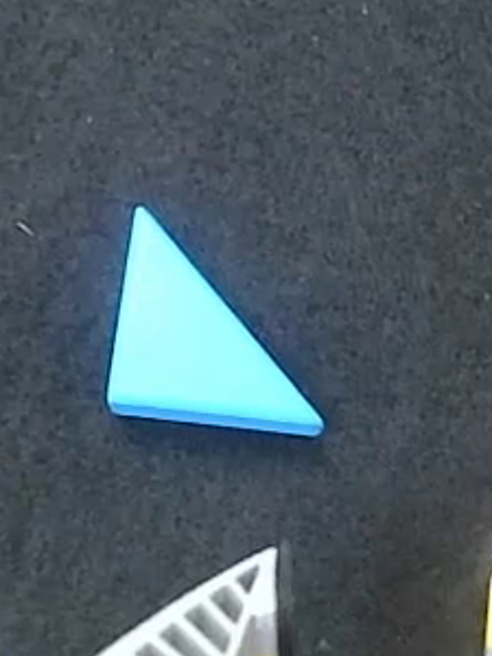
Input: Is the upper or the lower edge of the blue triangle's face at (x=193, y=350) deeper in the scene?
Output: the upper edge
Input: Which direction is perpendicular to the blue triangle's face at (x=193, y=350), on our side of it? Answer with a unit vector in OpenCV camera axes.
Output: x=0.01, y=-0.31, z=-0.95
